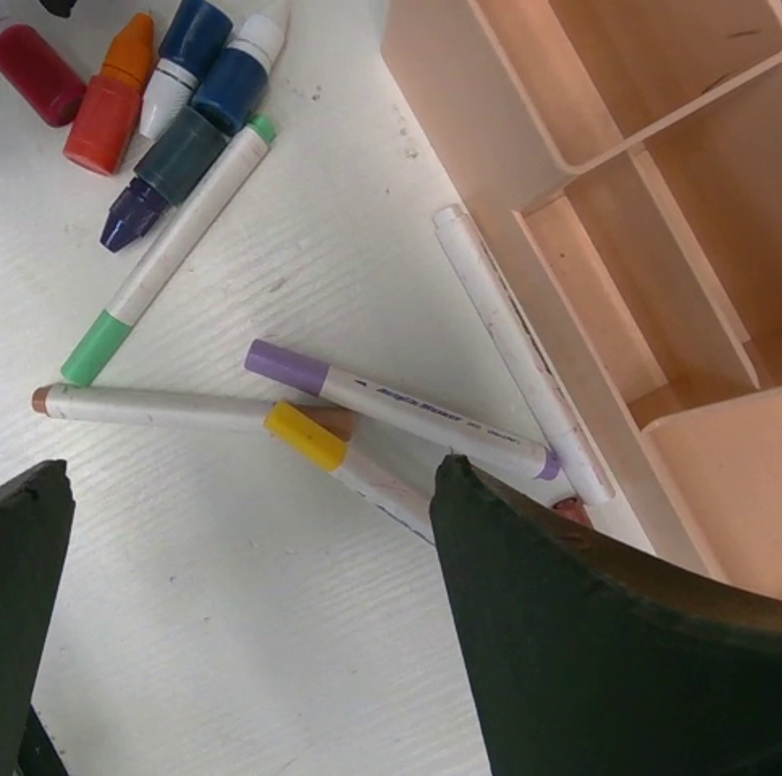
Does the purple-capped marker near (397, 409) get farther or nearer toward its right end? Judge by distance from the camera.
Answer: farther
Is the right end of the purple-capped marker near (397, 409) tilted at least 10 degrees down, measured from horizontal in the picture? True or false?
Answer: true
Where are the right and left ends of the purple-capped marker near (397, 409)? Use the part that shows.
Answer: (559, 472) and (248, 351)
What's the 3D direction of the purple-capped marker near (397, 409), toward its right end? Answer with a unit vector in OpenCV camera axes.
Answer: [0.92, 0.36, 0.13]
